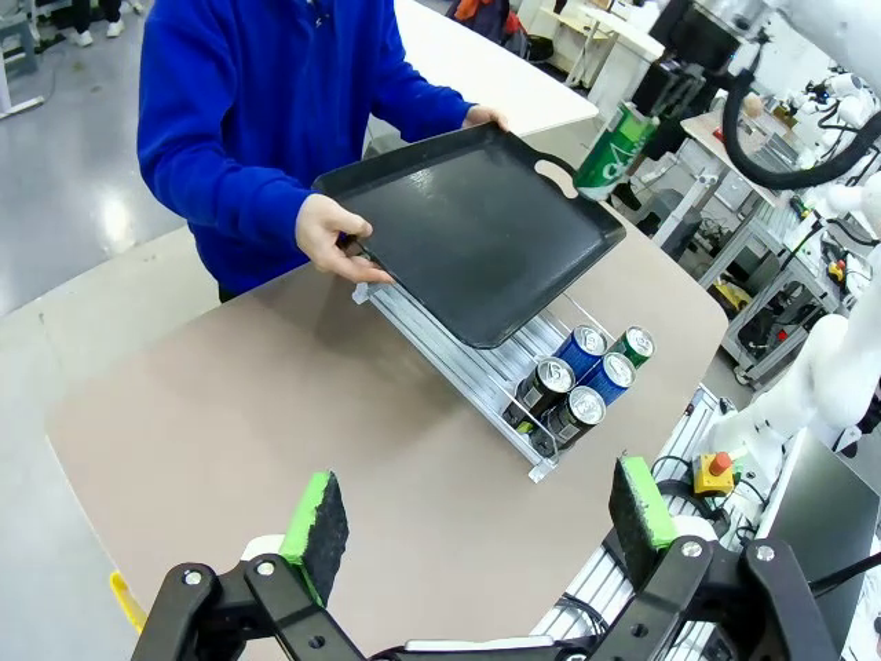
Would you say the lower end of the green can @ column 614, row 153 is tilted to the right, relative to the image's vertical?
no
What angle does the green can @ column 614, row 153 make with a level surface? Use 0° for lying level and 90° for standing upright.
84 degrees
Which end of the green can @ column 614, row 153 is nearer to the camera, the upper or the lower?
the upper end
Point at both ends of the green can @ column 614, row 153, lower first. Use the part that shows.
column 586, row 196 and column 642, row 109
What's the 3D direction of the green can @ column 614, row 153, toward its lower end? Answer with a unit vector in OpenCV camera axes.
(-0.25, 0.51, 0.82)
